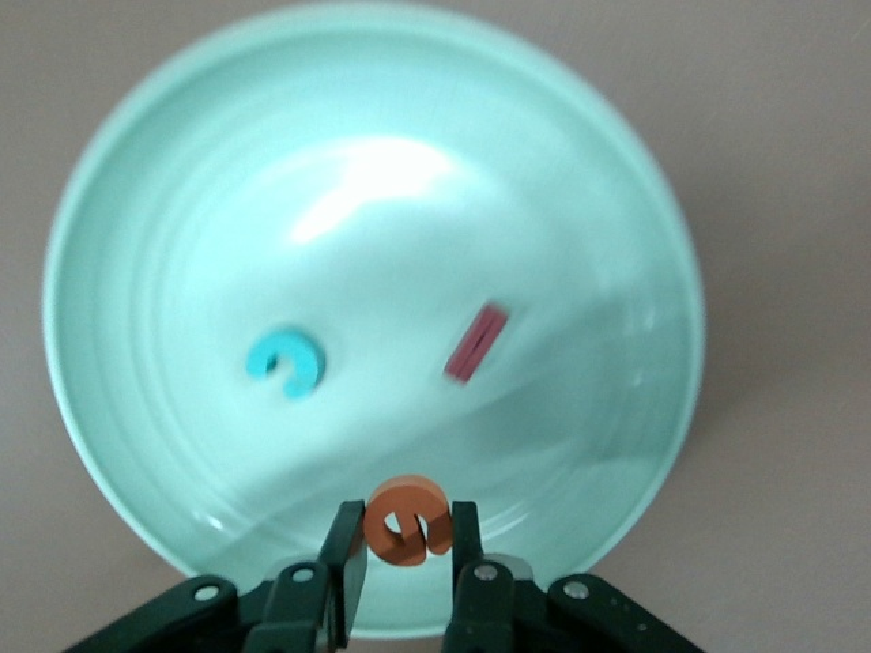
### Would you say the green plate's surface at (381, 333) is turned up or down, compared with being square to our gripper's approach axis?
down

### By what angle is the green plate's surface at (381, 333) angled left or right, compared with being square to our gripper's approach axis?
0 degrees

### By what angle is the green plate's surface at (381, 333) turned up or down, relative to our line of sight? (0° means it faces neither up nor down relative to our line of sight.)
13 degrees down

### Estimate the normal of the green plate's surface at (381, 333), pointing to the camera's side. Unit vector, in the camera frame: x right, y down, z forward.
[0.00, 0.22, -0.98]

